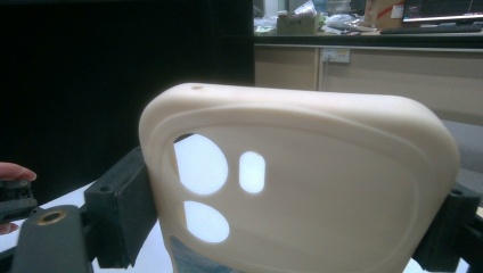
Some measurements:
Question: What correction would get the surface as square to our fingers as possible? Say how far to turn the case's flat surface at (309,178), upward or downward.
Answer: Turn it 2° up.

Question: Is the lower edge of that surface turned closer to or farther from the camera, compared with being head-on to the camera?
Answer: Farther.

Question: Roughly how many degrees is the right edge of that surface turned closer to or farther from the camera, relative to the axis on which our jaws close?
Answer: 14° closer.

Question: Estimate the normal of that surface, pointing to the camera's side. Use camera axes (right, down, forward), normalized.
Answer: [-0.23, 0.33, -0.91]

